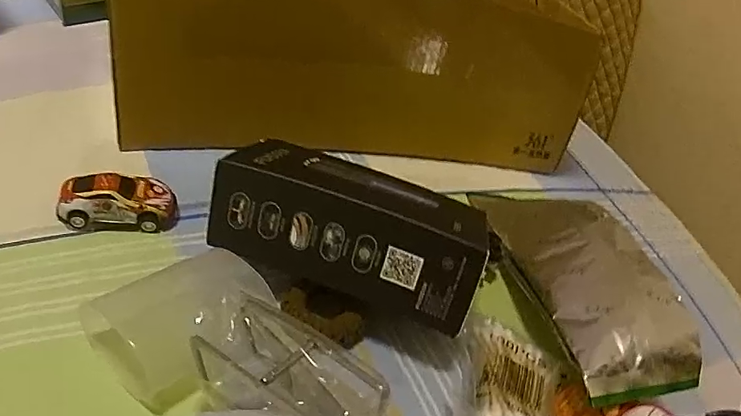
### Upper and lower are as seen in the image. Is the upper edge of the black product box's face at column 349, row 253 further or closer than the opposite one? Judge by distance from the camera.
closer

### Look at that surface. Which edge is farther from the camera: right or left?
the left edge

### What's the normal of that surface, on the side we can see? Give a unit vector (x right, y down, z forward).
x=-0.17, y=0.17, z=-0.97

